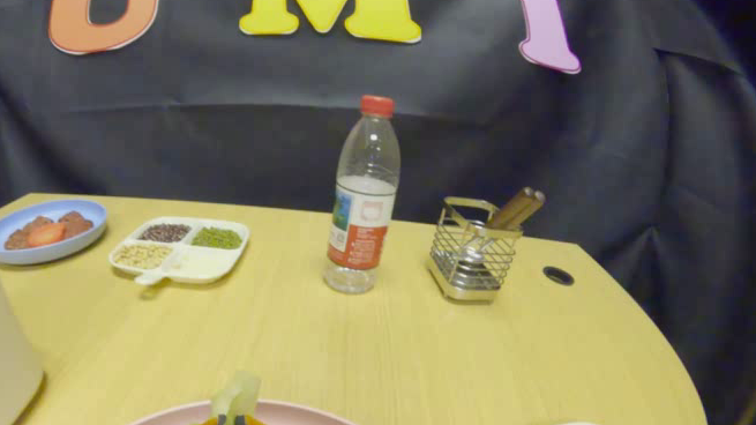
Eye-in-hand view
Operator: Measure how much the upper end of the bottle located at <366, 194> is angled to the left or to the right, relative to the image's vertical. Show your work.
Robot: Ends: upper <378, 96>; lower <346, 293>
Result: Right by 9°
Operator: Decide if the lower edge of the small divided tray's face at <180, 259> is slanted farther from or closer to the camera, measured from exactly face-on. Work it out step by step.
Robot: Normal (right, down, forward): x=0.19, y=-0.93, z=-0.32
Result: Closer
